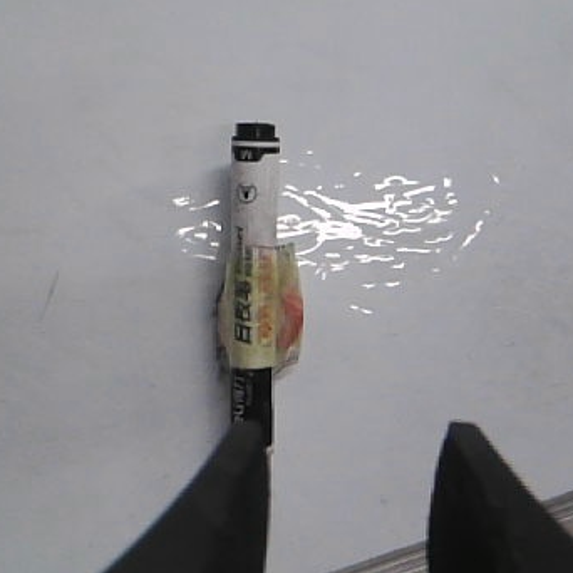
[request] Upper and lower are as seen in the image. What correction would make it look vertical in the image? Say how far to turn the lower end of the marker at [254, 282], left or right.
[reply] Turn it right by 1°
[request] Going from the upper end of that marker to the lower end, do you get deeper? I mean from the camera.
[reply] Yes
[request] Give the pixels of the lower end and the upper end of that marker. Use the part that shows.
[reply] [250, 445] and [257, 123]
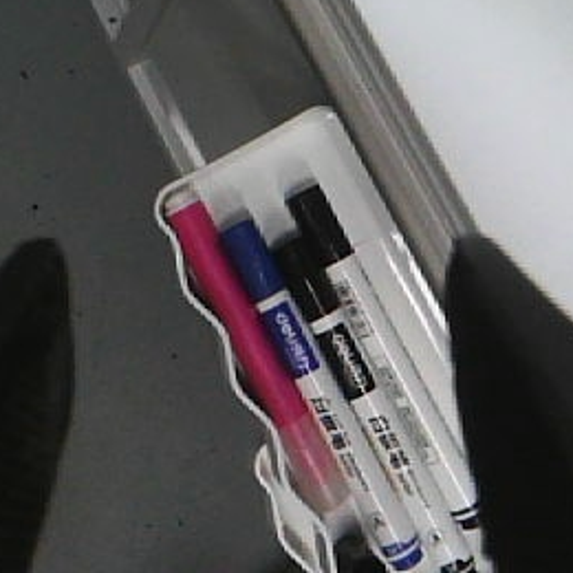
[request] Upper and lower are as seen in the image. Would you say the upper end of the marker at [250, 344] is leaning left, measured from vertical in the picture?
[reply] Yes
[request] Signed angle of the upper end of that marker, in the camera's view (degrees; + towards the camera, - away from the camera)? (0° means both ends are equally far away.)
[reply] 6
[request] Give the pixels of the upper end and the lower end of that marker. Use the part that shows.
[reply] [172, 195] and [335, 506]
